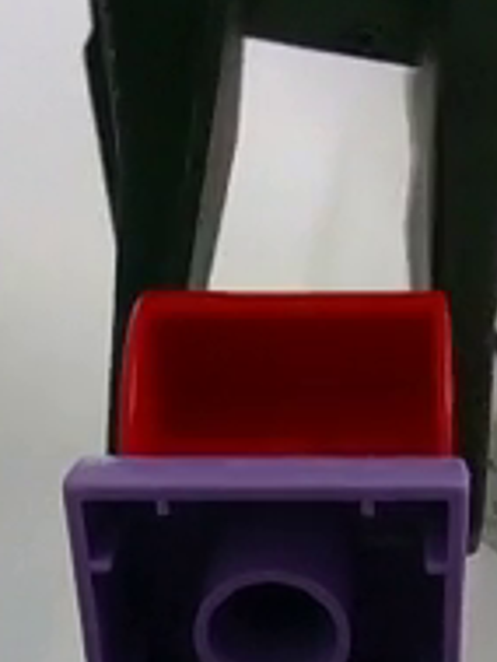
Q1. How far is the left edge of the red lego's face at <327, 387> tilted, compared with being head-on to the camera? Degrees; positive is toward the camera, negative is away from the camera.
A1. -2

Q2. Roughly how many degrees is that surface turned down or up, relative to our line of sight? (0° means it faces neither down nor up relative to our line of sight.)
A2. Up by 3°

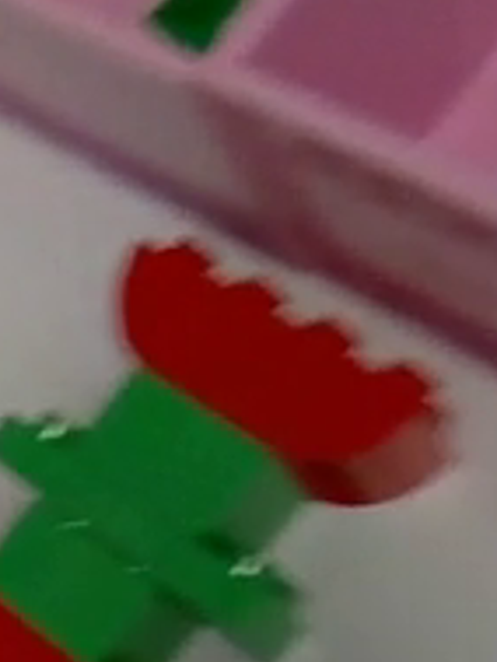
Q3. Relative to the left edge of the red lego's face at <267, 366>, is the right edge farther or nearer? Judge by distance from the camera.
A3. Nearer

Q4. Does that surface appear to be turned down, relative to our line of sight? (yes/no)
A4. No

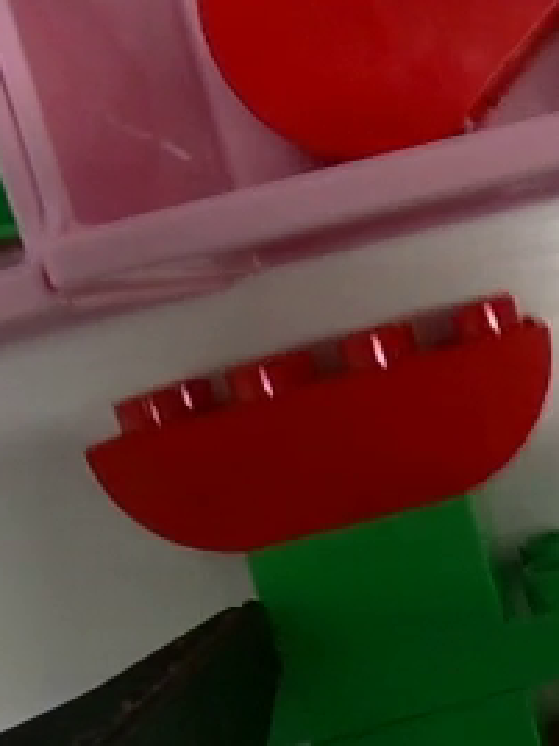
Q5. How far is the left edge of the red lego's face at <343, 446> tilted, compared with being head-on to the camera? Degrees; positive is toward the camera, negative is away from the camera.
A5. -7

